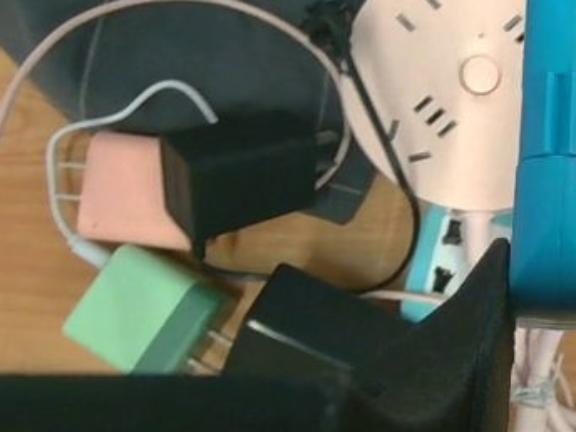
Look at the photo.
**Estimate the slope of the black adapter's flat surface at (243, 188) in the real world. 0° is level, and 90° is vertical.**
47°

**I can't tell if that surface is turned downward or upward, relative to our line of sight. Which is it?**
down

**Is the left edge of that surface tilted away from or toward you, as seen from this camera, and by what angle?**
25° toward

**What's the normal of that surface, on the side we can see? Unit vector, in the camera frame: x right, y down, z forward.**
[0.44, 0.38, -0.82]

